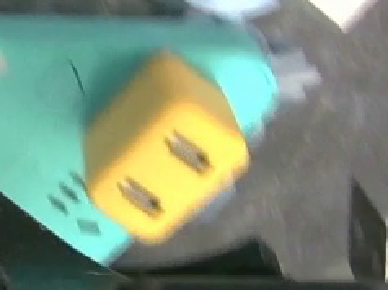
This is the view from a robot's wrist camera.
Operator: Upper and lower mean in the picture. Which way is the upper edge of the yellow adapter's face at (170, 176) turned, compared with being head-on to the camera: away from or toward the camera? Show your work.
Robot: Normal (right, down, forward): (0.12, 0.43, -0.89)
Result: Toward
